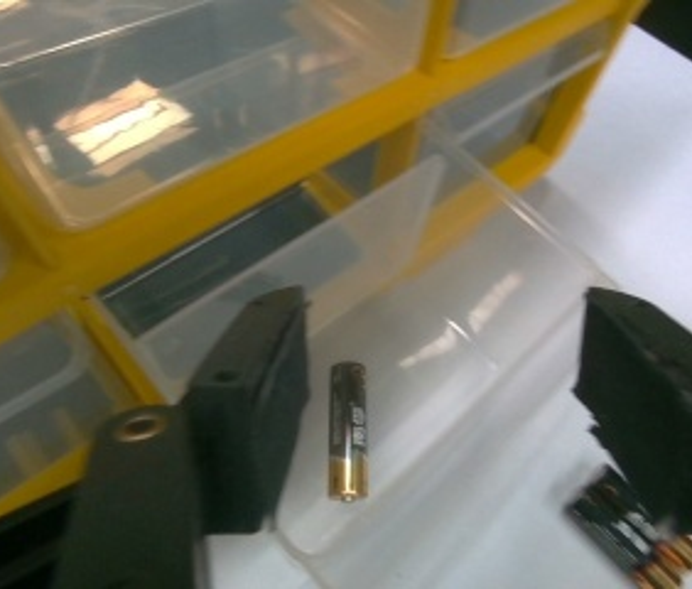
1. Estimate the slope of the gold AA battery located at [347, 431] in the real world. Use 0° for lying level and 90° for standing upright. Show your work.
Ends: upper [347, 364]; lower [347, 501]
Axis, lower to upper (right, down, forward): x=0.00, y=-0.88, z=0.47
Up: x=0.09, y=-0.51, z=-0.86
Result: 2°
